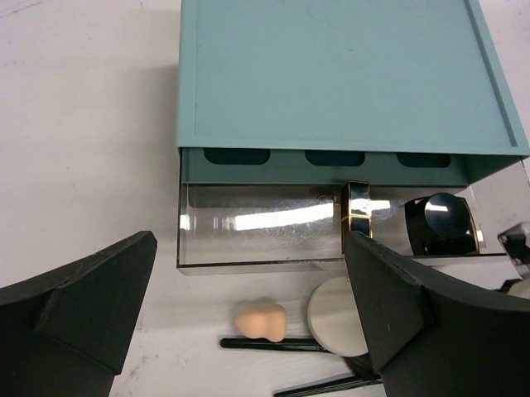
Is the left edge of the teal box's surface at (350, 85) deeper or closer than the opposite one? Closer.
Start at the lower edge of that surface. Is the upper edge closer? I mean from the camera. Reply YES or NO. NO
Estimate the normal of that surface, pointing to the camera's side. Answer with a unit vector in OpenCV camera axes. [0.14, -0.34, -0.93]
